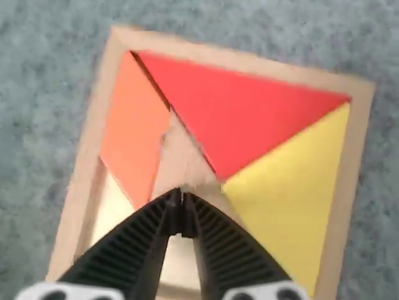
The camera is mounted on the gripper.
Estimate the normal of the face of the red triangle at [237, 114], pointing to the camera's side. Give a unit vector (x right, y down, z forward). (0.02, -0.09, -1.00)
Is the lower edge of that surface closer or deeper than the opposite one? Closer
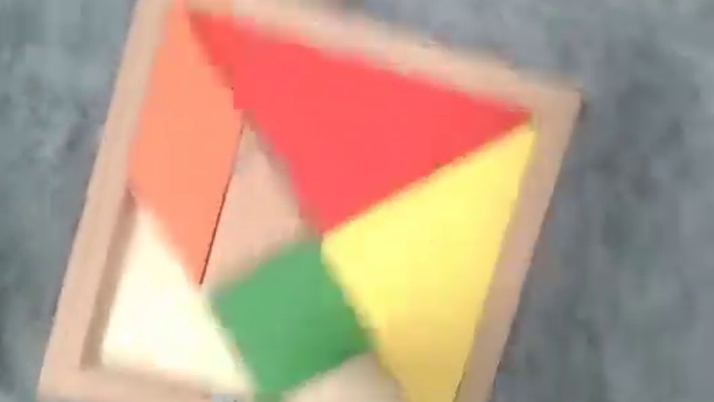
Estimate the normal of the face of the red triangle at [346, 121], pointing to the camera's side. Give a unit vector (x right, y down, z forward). (0.17, -0.15, -0.97)
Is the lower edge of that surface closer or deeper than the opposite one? Closer
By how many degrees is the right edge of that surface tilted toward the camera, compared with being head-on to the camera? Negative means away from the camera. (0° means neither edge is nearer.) -9
